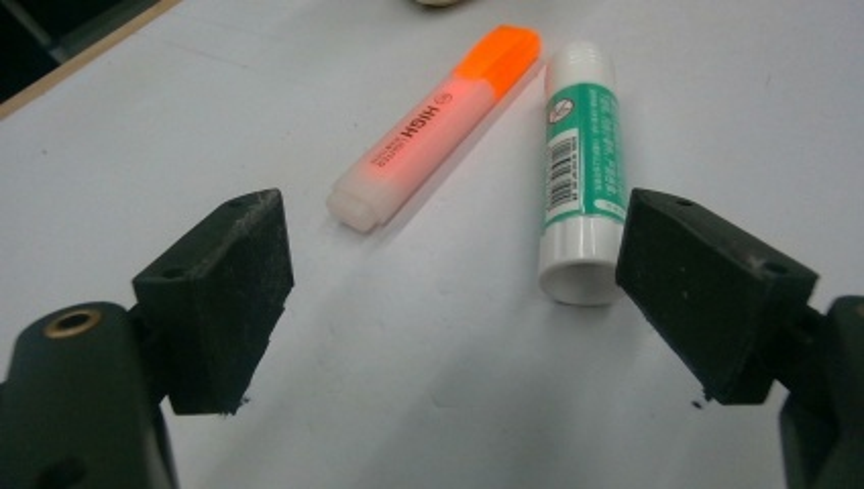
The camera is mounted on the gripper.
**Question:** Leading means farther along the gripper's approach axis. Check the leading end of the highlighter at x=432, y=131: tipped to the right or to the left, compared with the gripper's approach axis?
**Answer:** Right.

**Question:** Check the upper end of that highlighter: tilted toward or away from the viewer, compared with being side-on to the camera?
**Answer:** Away.

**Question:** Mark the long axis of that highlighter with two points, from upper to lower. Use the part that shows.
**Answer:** x=532, y=29 and x=342, y=223

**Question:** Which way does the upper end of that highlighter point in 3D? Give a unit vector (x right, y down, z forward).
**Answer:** (0.61, -0.71, 0.35)

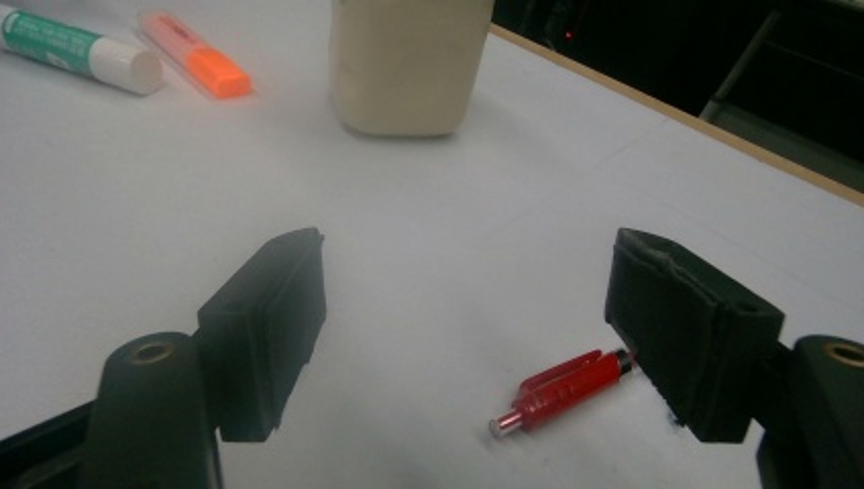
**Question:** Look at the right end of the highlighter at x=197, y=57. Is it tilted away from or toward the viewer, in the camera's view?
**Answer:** Toward.

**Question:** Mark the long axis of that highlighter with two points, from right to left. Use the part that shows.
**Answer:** x=246, y=95 and x=140, y=12

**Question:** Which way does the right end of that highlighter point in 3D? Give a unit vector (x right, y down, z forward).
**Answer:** (0.72, 0.57, -0.39)

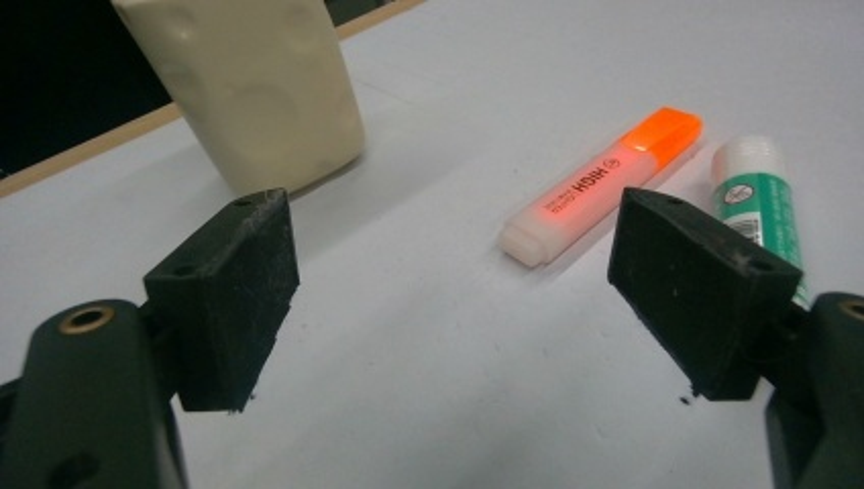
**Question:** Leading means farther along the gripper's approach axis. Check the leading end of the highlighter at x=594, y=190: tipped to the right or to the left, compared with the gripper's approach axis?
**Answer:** Right.

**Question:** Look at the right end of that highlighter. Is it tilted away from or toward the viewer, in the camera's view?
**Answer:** Away.

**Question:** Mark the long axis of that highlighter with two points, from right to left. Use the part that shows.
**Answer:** x=693, y=112 and x=509, y=257

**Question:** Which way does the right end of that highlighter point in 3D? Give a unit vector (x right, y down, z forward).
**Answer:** (0.77, -0.55, 0.34)

